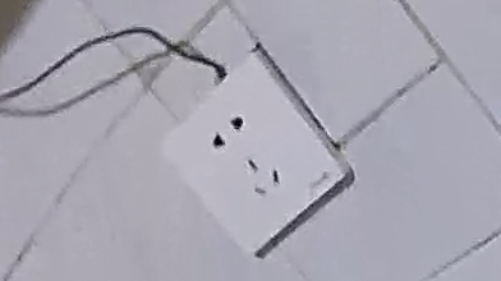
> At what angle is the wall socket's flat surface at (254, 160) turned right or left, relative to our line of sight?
Left by 32°
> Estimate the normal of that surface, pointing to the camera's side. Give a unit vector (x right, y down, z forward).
[-0.51, 0.33, -0.79]
